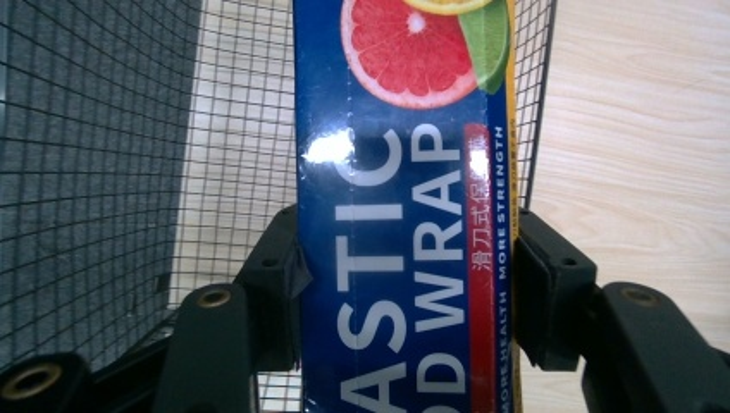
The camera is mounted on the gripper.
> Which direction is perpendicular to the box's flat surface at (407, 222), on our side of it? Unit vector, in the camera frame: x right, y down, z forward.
(-0.07, -0.01, -1.00)
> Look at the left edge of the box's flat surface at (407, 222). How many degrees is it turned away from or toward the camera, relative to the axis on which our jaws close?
Away from the camera by 4°.
